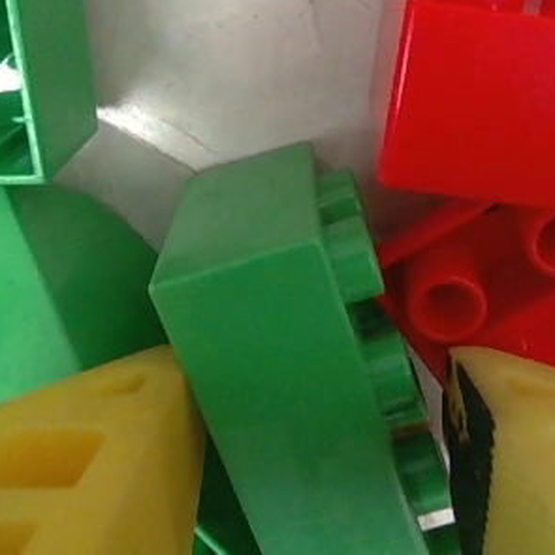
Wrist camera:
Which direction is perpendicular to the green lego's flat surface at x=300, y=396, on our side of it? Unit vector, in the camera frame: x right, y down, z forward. [-0.06, 0.48, -0.88]
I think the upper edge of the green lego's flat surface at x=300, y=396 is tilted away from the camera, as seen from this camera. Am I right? Nope.
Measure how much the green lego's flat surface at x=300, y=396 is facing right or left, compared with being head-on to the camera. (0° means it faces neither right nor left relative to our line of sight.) 2 deg left.
